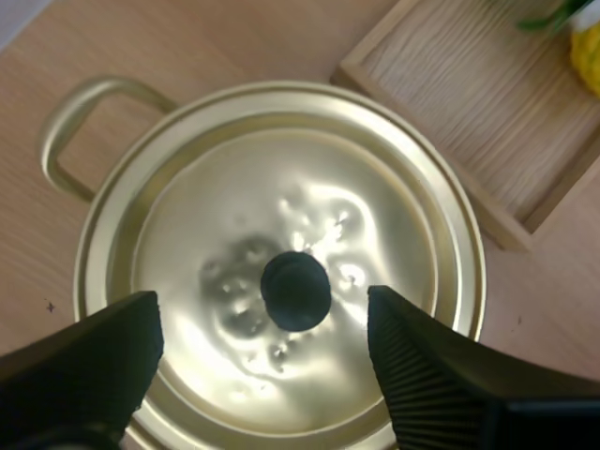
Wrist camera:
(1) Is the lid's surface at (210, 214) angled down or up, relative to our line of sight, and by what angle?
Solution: 2° up
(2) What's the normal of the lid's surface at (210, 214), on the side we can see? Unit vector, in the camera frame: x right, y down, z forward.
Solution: x=0.12, y=-0.01, z=-0.99
